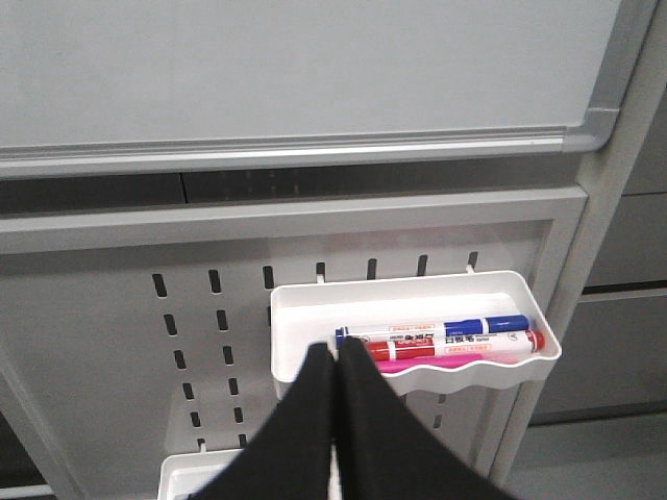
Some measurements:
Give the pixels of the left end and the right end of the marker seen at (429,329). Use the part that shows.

(336,337) and (529,322)

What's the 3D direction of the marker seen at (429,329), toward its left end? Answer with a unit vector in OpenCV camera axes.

[-1.00, 0.07, -0.05]

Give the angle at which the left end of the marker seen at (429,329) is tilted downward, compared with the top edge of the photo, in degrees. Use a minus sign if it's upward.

4

